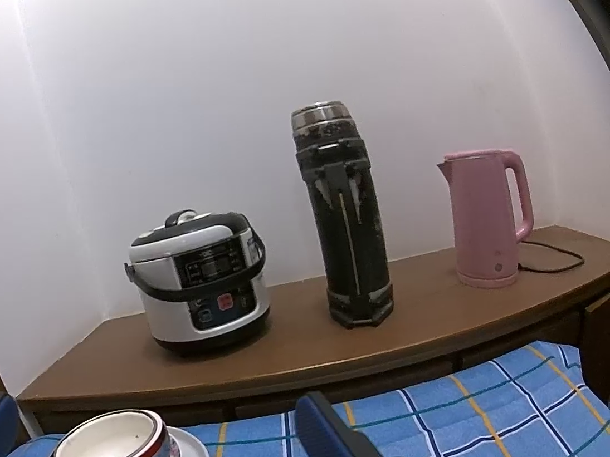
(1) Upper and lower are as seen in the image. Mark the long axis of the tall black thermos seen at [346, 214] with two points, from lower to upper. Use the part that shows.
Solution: [362, 328] and [314, 103]
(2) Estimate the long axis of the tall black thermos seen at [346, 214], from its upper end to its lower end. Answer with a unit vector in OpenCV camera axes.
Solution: [0.21, 0.97, 0.13]
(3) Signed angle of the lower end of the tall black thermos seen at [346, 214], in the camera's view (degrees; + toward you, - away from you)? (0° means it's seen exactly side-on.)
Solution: -7
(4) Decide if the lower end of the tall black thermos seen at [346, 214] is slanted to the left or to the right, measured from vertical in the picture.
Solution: right
